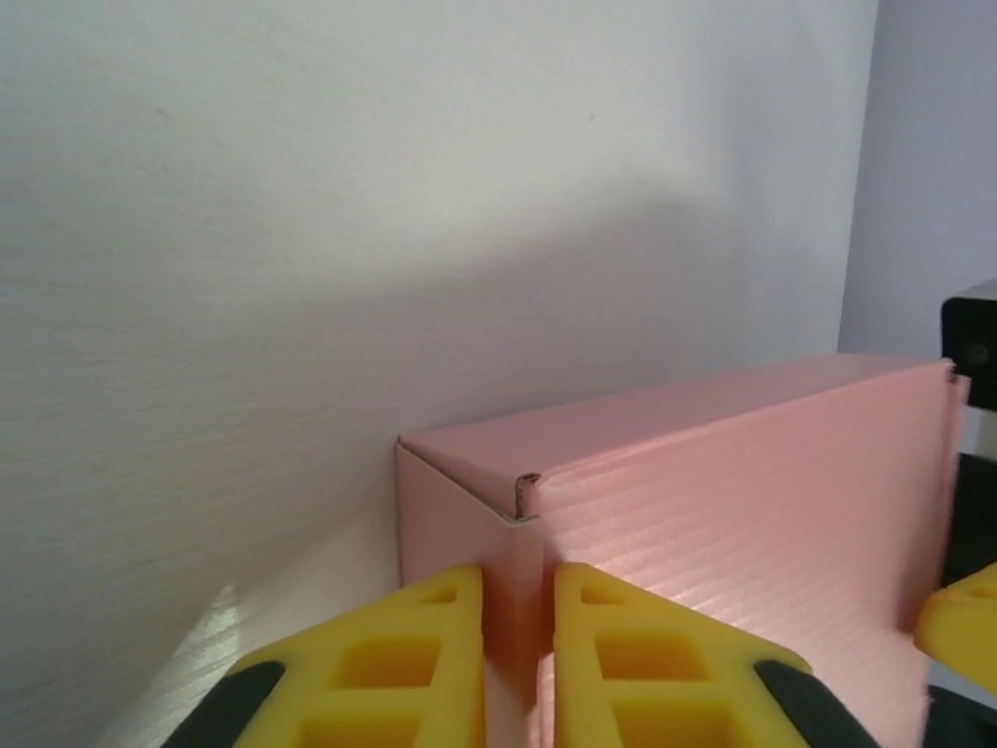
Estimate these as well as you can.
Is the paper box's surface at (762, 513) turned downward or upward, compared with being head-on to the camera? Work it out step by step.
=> Normal (right, down, forward): x=0.59, y=0.13, z=-0.80
Result: down
